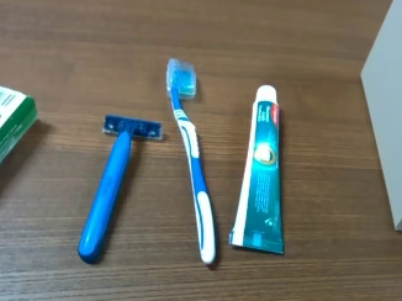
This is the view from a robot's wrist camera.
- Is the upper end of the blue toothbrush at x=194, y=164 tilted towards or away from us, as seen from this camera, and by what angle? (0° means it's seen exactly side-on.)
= 44 degrees away from us
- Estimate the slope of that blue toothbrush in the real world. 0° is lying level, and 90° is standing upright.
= 1 degree
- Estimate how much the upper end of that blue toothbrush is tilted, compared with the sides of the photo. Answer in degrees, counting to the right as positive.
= -11
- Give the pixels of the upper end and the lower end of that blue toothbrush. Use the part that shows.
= x=173, y=59 and x=214, y=264
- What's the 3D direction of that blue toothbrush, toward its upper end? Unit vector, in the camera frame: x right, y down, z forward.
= (-0.15, -0.72, 0.68)
